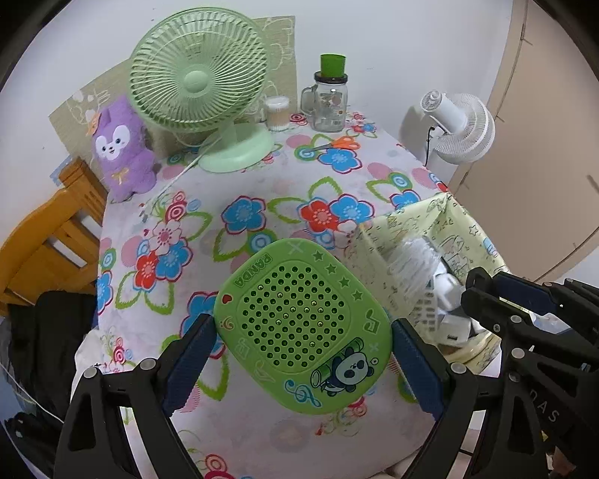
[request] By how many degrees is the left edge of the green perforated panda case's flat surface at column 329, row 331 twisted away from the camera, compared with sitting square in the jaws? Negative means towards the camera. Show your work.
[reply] Normal (right, down, forward): x=-0.02, y=-0.37, z=-0.93
Line between the fingertips: x=1.00, y=0.01, z=0.00
Result: 1
